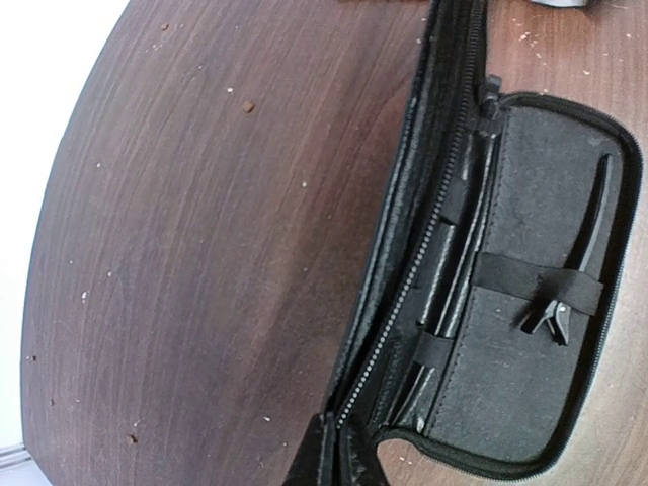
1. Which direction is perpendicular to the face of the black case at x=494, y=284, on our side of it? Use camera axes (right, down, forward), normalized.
(-0.32, -0.08, -0.94)
